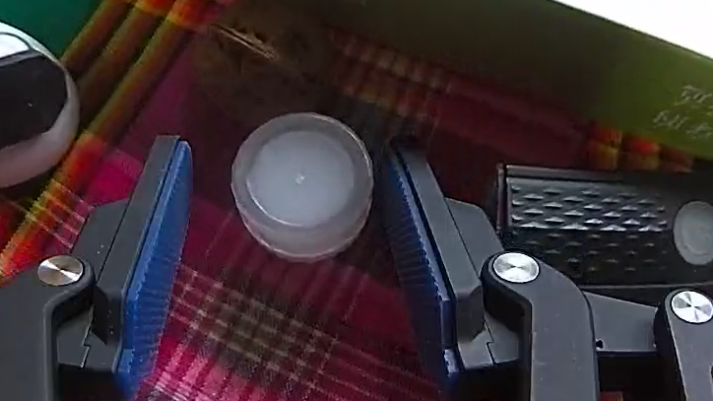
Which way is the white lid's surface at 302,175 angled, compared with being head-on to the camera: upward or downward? up
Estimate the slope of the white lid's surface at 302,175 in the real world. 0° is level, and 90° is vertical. 9 degrees
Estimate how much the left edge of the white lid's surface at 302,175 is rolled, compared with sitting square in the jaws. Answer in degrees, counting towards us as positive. -4
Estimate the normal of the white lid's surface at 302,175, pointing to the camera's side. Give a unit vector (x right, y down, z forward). [0.05, -0.18, -0.98]
